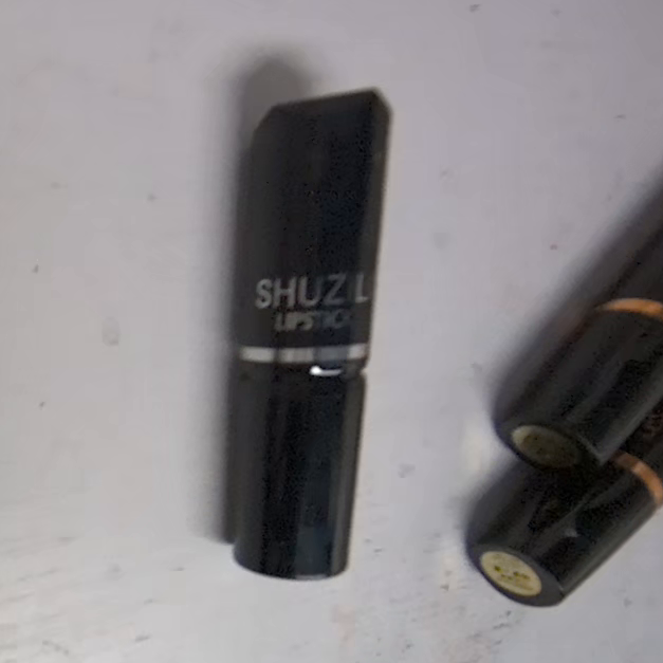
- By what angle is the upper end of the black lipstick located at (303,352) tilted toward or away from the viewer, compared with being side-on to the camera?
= 7 degrees toward.
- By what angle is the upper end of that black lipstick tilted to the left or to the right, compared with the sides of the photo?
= 4 degrees right.
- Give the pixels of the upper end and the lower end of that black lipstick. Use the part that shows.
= (320,97) and (287,577)
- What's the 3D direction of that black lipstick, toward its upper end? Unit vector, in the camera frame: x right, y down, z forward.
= x=0.02, y=-1.00, z=-0.10
